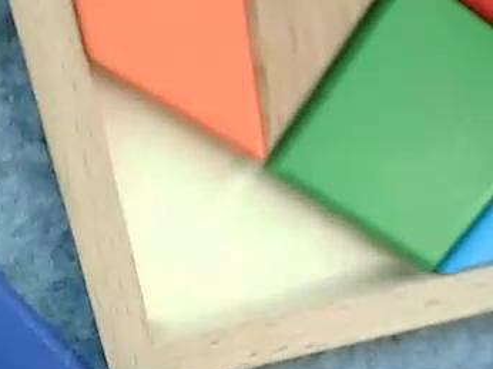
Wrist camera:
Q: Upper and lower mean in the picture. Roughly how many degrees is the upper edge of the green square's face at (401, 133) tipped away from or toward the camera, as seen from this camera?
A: toward by 6°
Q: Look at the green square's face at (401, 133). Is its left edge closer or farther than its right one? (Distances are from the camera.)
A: closer
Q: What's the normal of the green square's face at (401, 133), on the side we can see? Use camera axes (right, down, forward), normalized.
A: x=0.25, y=0.15, z=-0.96
